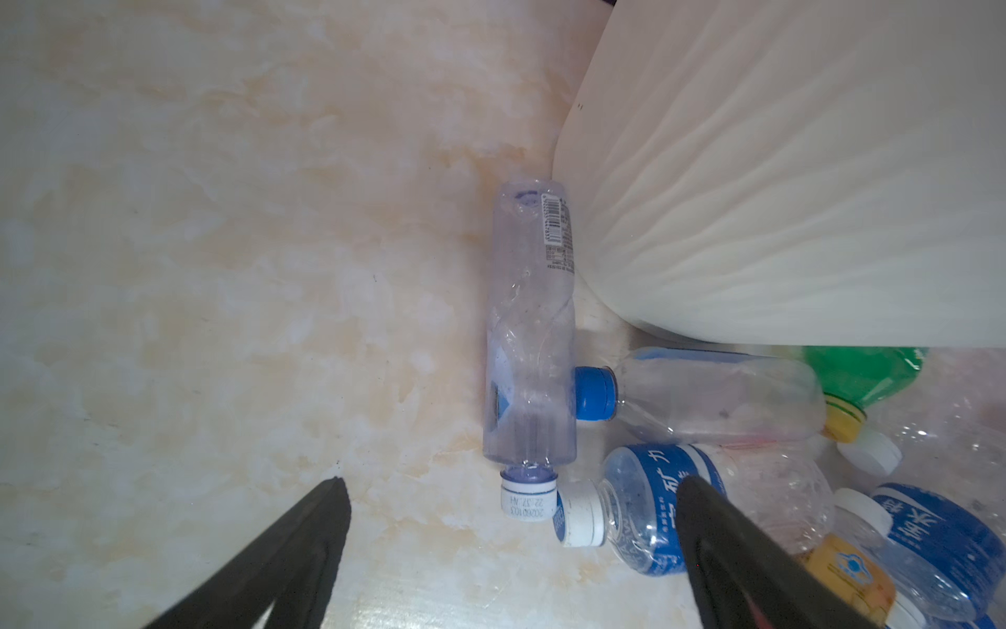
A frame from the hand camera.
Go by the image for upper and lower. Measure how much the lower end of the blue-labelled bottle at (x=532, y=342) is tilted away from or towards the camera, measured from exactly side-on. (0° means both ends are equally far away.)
0°
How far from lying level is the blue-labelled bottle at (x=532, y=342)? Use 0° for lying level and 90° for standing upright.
5°
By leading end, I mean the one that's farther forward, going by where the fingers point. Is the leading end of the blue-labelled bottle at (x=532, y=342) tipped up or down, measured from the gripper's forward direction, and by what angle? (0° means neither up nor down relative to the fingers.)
Up by 57°
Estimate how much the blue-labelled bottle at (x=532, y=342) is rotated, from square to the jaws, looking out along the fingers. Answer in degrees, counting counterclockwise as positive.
-5
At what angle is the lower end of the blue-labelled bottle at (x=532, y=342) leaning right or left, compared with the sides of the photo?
Left by 3°
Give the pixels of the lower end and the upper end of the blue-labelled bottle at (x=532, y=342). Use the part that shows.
(x=522, y=520) and (x=541, y=180)
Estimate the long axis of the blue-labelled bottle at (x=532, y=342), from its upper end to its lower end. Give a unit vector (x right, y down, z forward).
x=-0.07, y=1.00, z=-0.07
